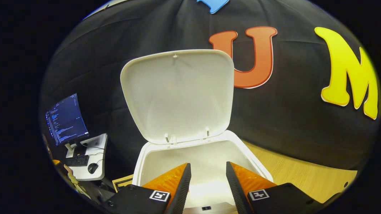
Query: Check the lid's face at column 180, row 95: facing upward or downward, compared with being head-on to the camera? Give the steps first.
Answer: Normal (right, down, forward): (0.15, 0.44, -0.89)
Result: downward
